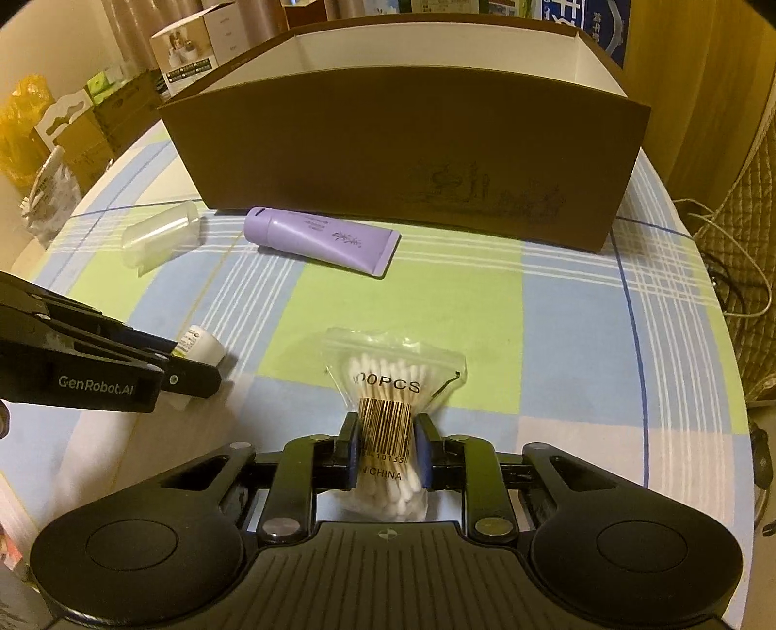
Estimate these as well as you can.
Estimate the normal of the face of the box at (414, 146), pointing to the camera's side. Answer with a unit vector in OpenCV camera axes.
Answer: x=-0.28, y=0.81, z=-0.51
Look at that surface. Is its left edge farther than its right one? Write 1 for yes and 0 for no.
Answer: 1
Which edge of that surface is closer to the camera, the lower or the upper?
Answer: Upper.
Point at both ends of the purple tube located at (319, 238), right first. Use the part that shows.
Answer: (393, 259) and (245, 220)
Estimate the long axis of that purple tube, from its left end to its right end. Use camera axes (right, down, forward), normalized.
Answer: x=0.95, y=0.29, z=-0.06
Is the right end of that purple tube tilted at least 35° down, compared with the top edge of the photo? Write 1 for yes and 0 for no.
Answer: 0
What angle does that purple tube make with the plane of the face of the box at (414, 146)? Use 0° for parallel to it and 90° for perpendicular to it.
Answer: 0°.
